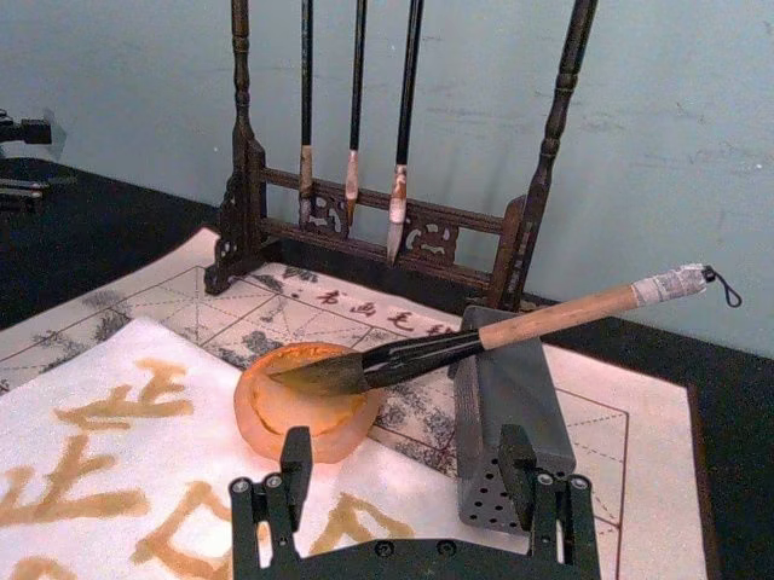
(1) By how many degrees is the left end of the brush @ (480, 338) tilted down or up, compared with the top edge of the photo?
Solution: down by 16°
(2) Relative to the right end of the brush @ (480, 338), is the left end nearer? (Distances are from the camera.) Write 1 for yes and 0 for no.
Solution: 0
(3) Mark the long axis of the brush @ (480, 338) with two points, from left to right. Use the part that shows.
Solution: (275, 395) and (715, 273)
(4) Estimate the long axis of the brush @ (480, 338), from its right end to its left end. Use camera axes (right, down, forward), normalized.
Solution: (-0.89, 0.30, 0.35)
